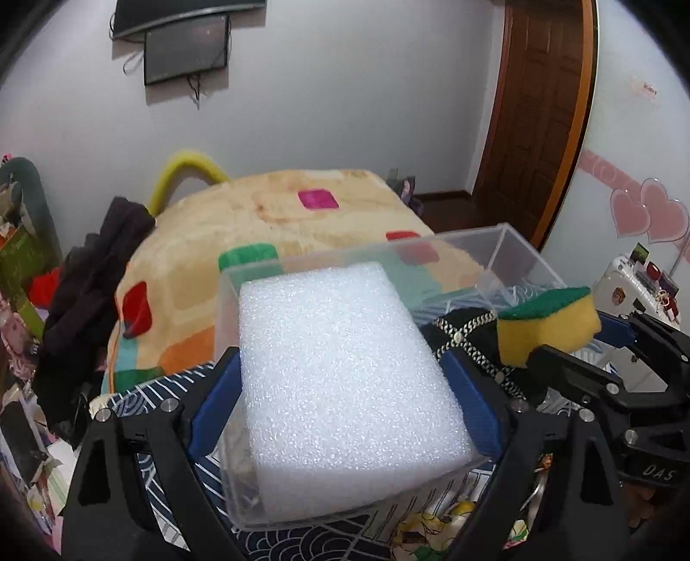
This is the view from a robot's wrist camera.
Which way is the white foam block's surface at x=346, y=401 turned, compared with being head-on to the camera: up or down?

up

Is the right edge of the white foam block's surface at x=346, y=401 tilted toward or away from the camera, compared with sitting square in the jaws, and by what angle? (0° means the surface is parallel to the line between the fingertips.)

1° toward

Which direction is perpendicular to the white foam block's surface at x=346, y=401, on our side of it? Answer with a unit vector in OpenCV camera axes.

[0.00, -0.72, -0.69]

